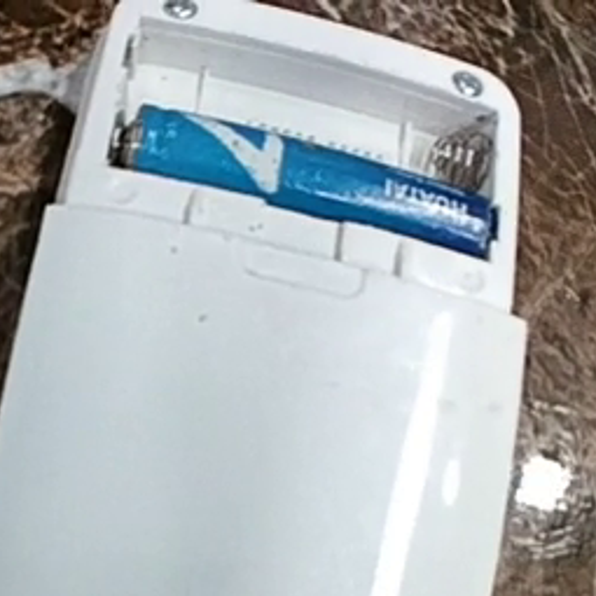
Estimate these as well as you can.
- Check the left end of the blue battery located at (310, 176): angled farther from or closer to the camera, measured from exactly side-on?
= closer
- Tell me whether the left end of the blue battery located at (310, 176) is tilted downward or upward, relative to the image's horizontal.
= up
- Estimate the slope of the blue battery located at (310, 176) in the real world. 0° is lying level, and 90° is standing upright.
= 0 deg
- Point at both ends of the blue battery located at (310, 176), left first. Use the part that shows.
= (121, 134) and (495, 232)
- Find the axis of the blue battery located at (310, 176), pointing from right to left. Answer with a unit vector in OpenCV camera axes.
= [-0.96, -0.23, -0.17]
